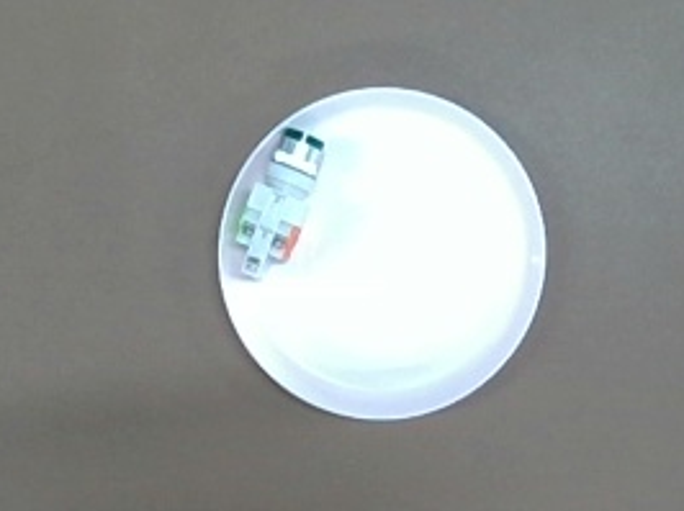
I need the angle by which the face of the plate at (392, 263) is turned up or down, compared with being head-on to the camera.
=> 0 degrees
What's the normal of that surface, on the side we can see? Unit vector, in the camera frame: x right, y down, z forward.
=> [-0.03, -0.01, -1.00]
